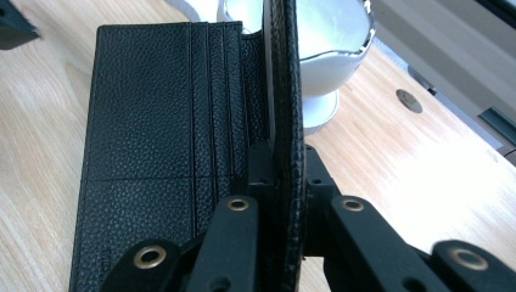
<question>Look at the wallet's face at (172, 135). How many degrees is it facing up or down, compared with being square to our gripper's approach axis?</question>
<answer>Up by 34 deg.</answer>
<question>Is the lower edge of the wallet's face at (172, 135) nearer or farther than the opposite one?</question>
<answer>Nearer.</answer>
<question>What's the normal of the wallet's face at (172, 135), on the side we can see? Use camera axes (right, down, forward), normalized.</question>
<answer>[0.10, -0.27, -0.96]</answer>
